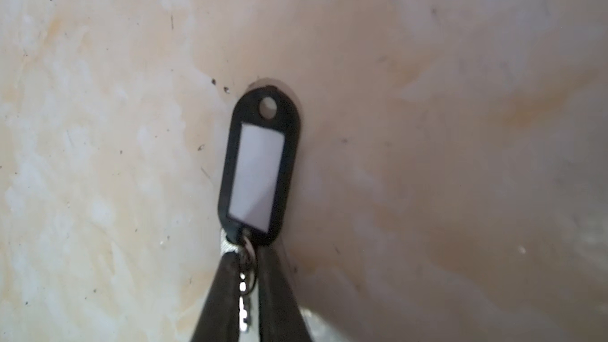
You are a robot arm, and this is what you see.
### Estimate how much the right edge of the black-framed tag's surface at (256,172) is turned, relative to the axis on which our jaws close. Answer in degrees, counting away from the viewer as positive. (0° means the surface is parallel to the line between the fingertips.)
-28

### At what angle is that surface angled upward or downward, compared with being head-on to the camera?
14° downward

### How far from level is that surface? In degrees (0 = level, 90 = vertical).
3°

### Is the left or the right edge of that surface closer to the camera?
the right edge

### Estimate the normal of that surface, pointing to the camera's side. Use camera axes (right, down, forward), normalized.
(-0.29, 0.22, -0.93)

